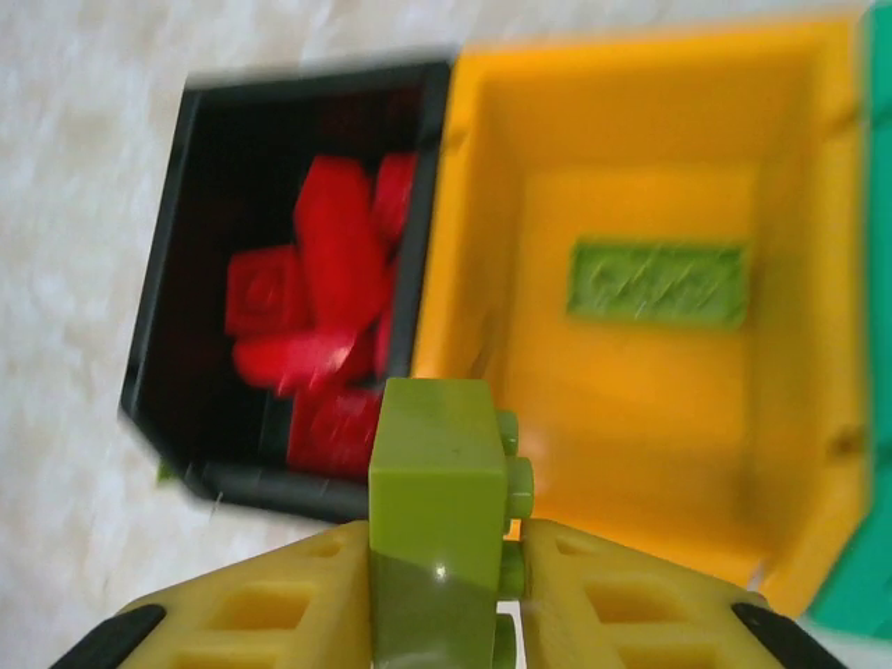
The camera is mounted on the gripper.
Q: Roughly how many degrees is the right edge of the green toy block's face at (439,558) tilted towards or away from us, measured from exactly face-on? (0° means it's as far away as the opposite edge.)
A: Away from us by 1°.
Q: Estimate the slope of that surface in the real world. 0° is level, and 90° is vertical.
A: 35°.
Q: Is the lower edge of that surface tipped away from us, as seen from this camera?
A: Yes.
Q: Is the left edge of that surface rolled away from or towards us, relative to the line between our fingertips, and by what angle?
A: Towards us by 1°.
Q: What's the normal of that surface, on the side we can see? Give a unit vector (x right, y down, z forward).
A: x=0.02, y=0.32, z=-0.95
